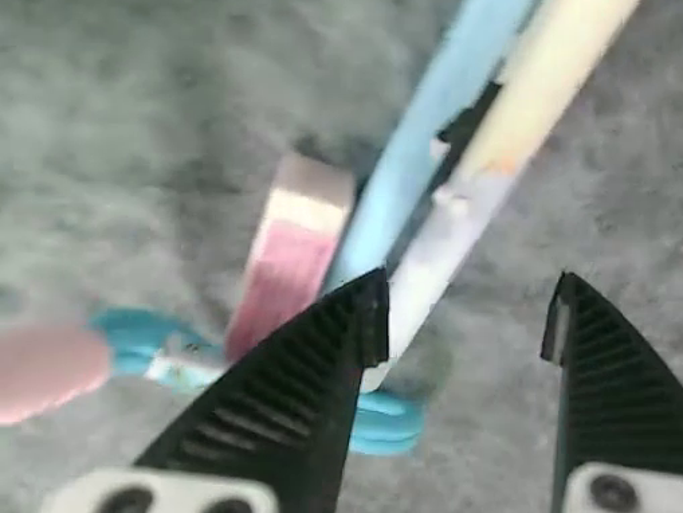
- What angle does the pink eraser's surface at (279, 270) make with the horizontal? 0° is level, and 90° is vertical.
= 2 degrees
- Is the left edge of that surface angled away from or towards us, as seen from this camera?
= Away from us
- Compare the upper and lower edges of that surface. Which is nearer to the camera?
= The upper edge
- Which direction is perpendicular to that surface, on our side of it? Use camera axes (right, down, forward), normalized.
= x=-0.17, y=0.59, z=-0.79
